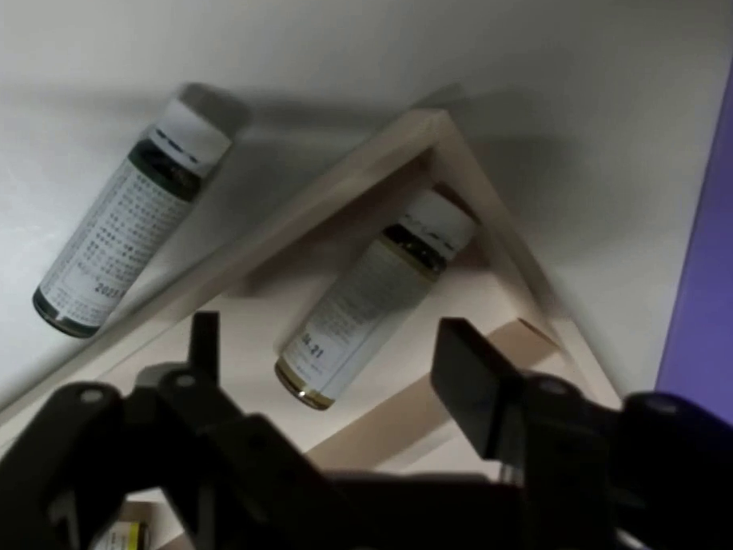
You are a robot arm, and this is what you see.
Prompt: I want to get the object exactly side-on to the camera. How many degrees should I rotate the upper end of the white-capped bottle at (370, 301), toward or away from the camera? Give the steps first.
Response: Ends: upper (456, 206); lower (289, 391)
Axis, lower to upper (right, down, forward): x=0.65, y=-0.75, z=-0.10
Result: Turn it away from the camera by 8°

